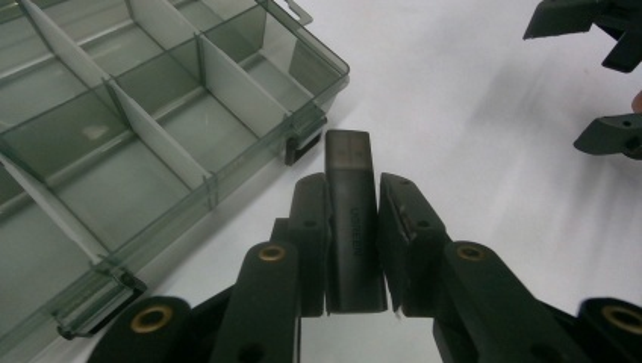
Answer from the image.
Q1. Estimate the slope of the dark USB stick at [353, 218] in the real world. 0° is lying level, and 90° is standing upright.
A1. 7°

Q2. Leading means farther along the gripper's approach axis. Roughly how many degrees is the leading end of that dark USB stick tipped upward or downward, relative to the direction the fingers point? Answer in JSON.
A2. {"direction": "up", "degrees": 42}

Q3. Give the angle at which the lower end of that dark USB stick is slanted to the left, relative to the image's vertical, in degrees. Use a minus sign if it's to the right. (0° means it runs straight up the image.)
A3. -2

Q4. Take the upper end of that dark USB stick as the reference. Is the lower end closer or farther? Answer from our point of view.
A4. closer

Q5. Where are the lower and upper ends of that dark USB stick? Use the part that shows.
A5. [357, 312] and [349, 129]

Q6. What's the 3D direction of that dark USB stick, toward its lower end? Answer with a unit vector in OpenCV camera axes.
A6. [-0.01, 0.86, -0.50]

